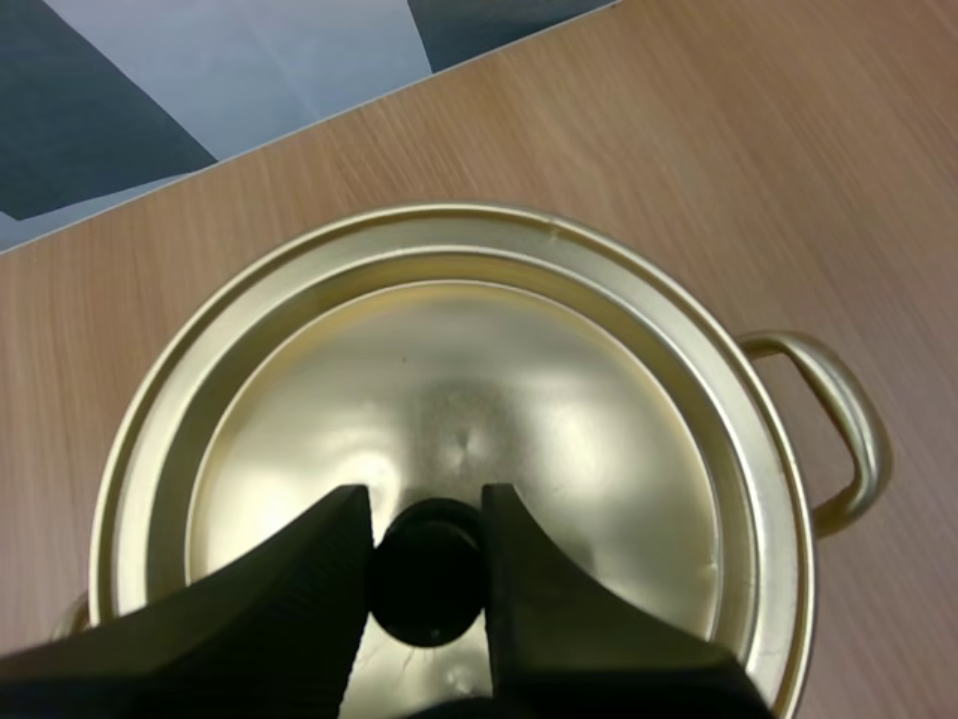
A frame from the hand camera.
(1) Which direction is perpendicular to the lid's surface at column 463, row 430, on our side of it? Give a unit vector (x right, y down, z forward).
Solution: (-0.09, -0.12, -0.99)
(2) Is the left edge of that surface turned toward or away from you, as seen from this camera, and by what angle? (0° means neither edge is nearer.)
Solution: Away from me by 7°
